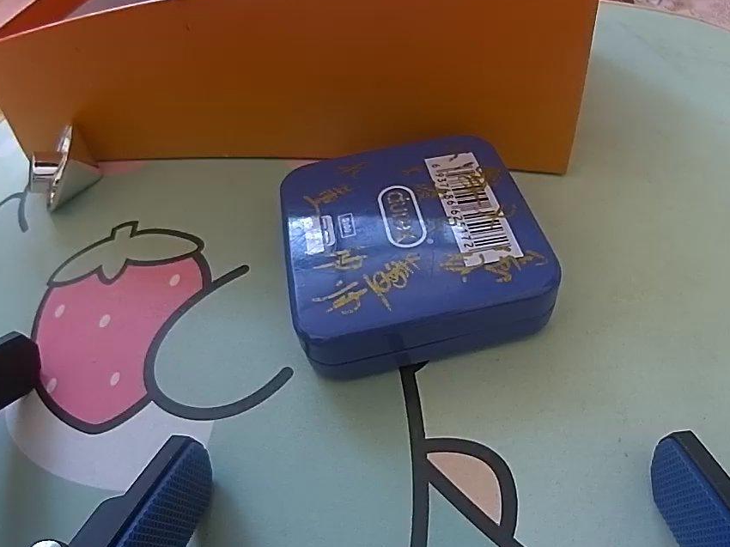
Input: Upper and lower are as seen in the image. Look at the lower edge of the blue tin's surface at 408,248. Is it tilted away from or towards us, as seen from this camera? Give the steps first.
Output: Normal (right, down, forward): (-0.12, -0.63, -0.76)
Result: Towards.
